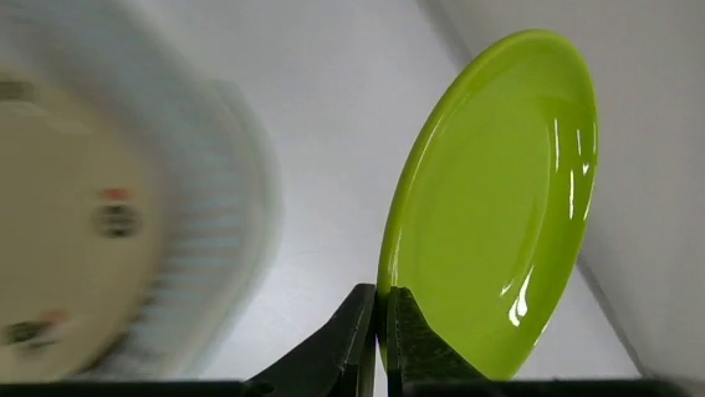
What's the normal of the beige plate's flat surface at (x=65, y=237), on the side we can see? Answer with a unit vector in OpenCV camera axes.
x=0.62, y=-0.12, z=-0.77
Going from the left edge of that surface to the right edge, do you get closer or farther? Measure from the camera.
farther
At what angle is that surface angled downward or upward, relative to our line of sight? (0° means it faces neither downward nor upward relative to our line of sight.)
up by 4°
